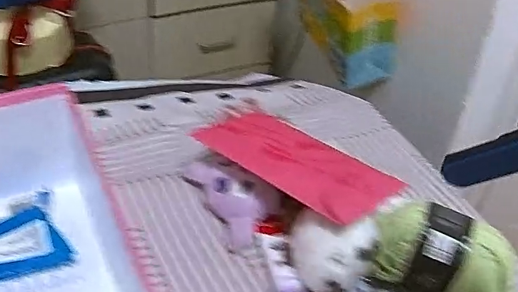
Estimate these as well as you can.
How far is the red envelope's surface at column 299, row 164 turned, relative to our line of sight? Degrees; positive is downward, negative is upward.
-59
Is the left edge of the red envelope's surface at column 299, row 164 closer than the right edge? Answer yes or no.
yes
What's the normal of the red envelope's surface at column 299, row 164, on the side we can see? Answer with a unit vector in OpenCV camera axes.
x=0.08, y=-0.87, z=-0.49
